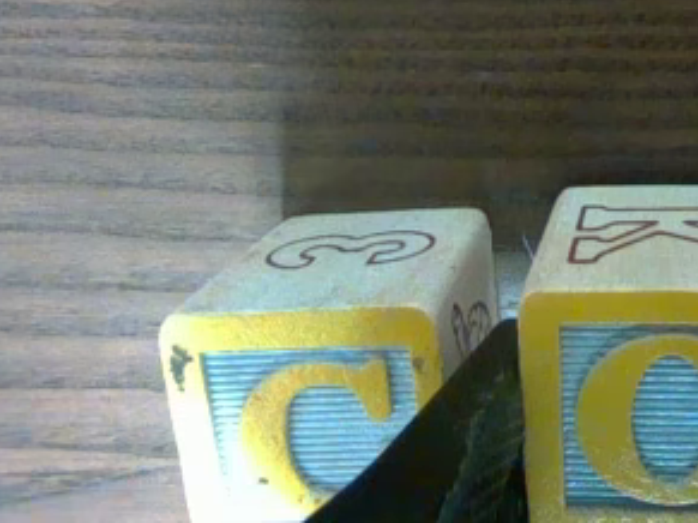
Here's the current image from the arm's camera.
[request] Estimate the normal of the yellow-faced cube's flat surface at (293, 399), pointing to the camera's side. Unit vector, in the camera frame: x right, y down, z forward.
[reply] (-0.31, 0.33, -0.89)
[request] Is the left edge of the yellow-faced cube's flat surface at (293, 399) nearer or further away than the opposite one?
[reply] Further away.
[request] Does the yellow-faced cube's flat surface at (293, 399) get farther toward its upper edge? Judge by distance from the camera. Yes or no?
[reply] No.
